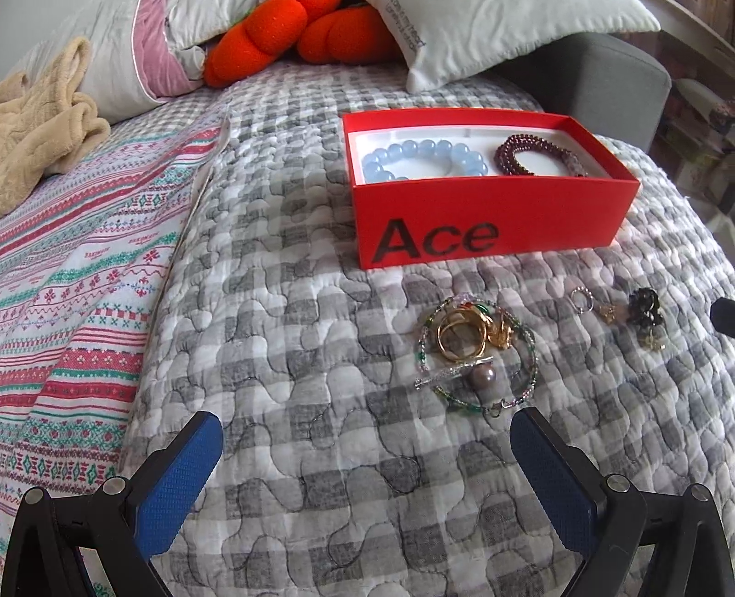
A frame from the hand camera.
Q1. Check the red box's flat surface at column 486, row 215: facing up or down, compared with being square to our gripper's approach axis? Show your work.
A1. Normal (right, down, forward): [0.11, 0.80, -0.60]
Fingers: [-0.01, -0.24, 0.97]
Result: down

